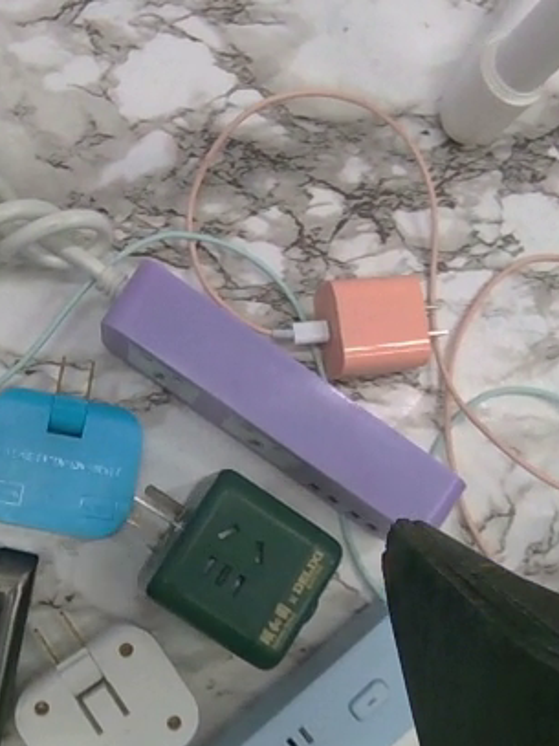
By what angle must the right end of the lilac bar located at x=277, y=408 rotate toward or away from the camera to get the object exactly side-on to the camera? Turn it 6 degrees toward the camera
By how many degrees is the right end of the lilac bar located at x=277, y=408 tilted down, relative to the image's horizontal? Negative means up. 34
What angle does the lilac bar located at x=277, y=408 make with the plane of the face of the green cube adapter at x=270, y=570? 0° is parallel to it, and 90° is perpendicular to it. 0 degrees
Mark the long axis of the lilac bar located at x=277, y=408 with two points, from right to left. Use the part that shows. x=442, y=521 and x=116, y=298
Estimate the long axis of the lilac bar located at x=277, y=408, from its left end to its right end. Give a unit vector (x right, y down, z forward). [0.82, 0.57, 0.08]
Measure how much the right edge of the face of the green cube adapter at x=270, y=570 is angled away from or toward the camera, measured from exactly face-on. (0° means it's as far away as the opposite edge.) 14 degrees away
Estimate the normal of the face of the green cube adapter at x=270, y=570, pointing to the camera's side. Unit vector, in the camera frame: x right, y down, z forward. [0.25, -0.23, -0.94]
